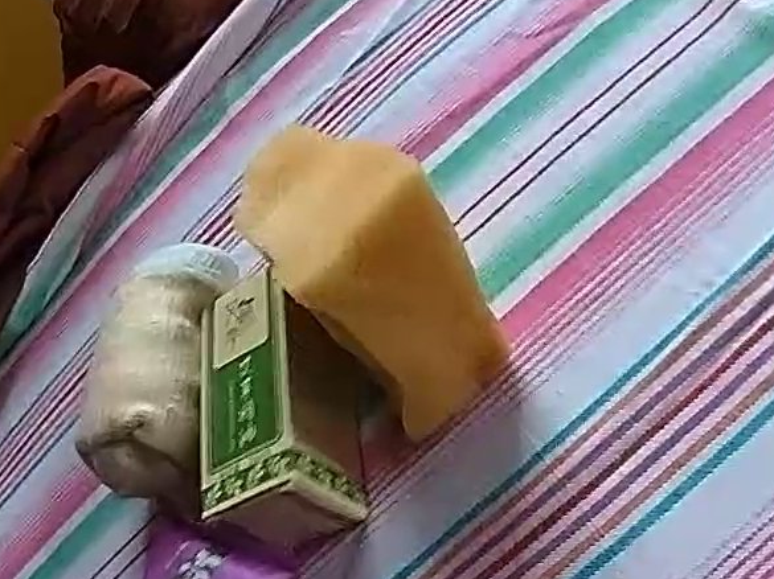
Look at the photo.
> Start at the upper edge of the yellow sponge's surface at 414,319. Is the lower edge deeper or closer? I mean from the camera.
Deeper.
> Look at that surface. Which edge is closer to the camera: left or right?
The left edge.
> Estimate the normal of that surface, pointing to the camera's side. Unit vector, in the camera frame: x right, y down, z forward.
x=0.50, y=0.35, z=-0.79
